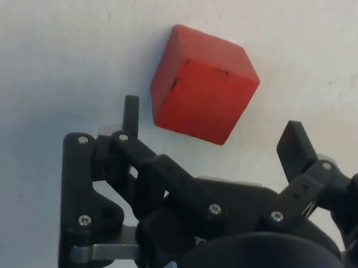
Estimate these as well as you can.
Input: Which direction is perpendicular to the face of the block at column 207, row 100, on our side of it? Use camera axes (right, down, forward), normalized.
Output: (0.06, 0.58, -0.81)
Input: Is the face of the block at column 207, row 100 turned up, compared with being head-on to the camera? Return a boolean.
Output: false
